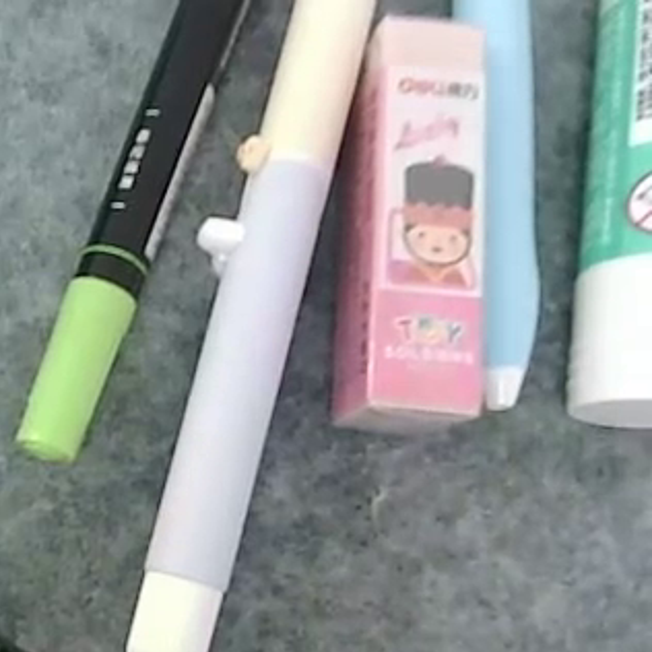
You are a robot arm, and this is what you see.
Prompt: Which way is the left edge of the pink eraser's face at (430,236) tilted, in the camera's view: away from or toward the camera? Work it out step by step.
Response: Normal (right, down, forward): [0.31, -0.29, -0.91]
Result: toward

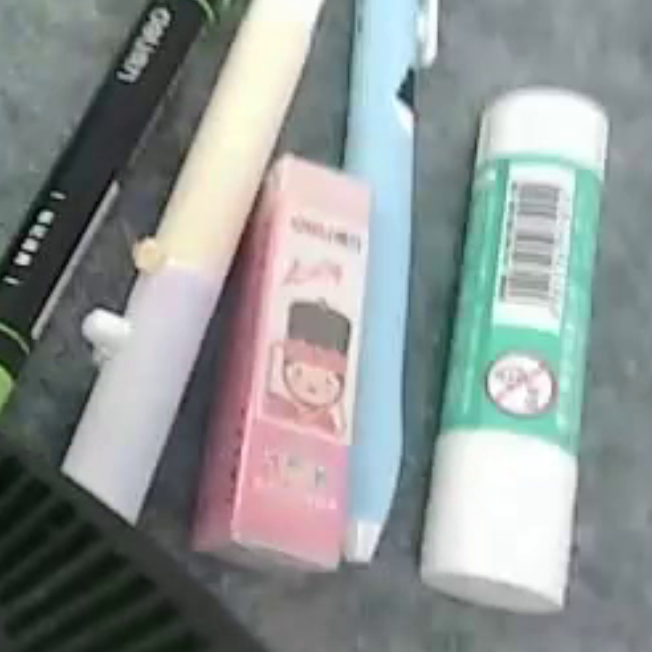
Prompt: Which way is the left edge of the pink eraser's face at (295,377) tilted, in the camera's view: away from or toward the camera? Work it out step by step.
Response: Normal (right, down, forward): [0.46, -0.27, -0.84]
Result: toward

